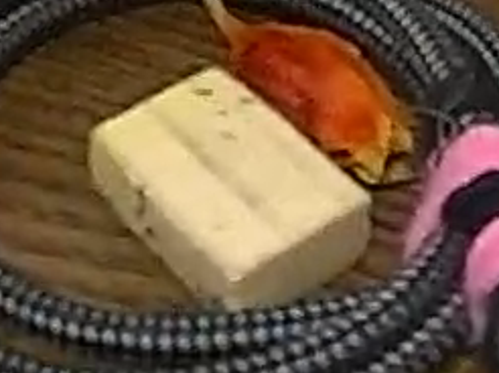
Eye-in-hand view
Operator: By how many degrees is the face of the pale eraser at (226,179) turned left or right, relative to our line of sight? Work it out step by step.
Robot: Normal (right, down, forward): [-0.01, -0.67, -0.74]
Result: Left by 1 degree
